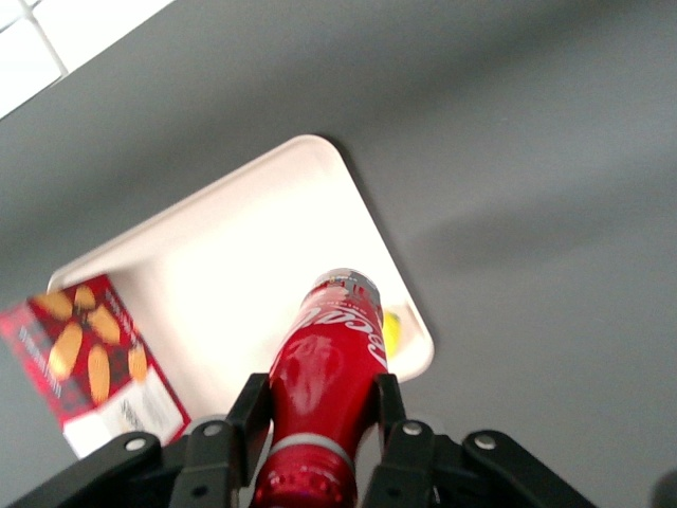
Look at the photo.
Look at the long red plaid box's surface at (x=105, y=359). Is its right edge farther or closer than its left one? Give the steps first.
Normal (right, down, forward): (0.89, -0.41, -0.22)
Result: Farther
